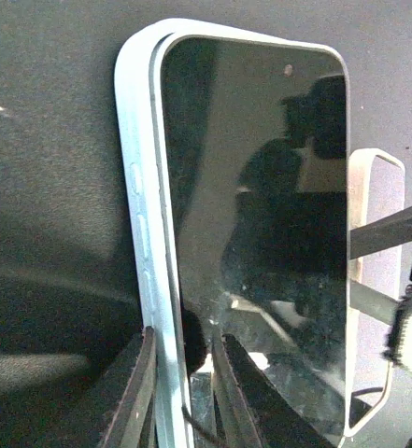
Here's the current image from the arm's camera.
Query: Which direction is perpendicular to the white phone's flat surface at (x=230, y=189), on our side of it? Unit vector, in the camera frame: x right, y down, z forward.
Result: x=0.63, y=0.11, z=-0.77
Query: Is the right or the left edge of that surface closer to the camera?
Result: The left edge
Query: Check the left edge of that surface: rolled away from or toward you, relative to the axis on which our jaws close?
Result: Toward me
